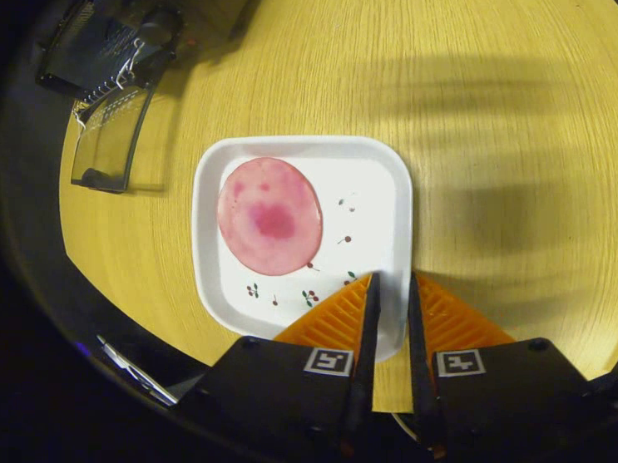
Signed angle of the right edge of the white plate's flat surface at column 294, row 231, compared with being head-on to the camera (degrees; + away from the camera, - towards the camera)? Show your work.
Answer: Normal (right, down, forward): (-0.42, 0.11, -0.90)
Result: -28
